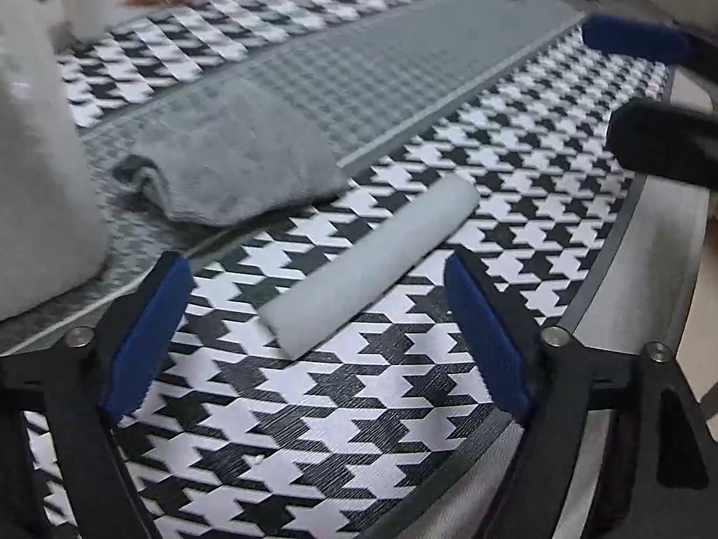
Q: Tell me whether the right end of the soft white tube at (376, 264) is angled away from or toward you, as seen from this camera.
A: Away.
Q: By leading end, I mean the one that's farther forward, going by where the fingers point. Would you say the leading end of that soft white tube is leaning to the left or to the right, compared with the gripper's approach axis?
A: Right.
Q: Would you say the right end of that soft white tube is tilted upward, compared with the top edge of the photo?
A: Yes.
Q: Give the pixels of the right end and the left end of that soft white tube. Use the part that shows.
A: (471, 182) and (275, 340)
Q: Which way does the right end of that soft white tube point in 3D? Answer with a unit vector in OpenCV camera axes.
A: [0.73, -0.58, 0.36]
